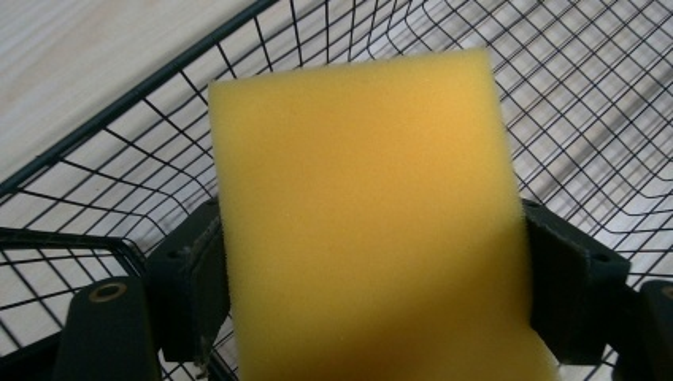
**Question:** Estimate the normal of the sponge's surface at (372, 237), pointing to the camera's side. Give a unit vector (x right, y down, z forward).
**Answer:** [0.06, -0.08, -0.99]

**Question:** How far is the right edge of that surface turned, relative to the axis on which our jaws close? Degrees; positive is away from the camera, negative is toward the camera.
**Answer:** 4

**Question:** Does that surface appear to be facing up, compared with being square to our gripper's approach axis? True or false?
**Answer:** true

